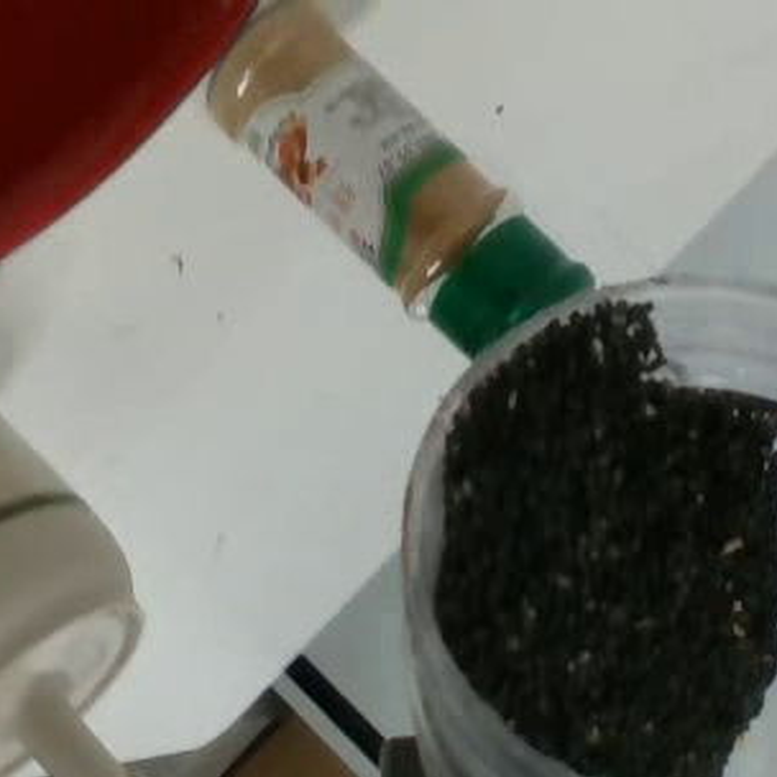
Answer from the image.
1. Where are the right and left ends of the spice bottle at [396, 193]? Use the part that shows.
[548, 335] and [236, 42]
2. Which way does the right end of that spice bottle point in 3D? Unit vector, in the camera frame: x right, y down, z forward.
[0.69, 0.66, -0.30]
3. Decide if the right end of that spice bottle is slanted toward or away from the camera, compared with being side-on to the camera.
Toward
